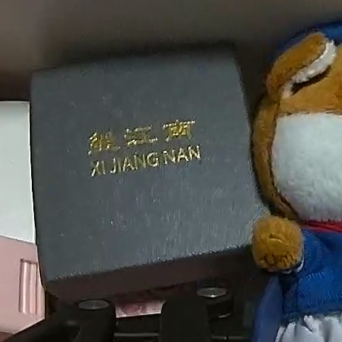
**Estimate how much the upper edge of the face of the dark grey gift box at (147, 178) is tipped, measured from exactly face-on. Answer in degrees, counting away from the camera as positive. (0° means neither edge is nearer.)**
20

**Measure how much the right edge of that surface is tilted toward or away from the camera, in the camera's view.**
Toward the camera by 7 degrees.

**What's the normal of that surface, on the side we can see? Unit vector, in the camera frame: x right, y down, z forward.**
x=-0.07, y=-0.35, z=-0.93

